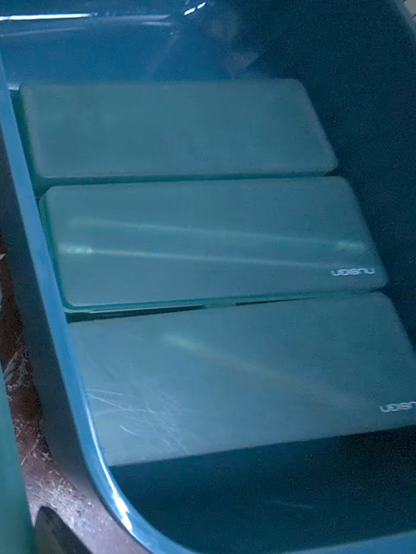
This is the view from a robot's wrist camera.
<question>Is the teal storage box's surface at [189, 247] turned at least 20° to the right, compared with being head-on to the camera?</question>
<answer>yes</answer>
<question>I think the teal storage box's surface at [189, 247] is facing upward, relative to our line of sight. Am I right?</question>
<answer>yes</answer>
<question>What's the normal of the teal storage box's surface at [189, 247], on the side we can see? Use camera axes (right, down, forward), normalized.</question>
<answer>[0.66, -0.33, -0.68]</answer>
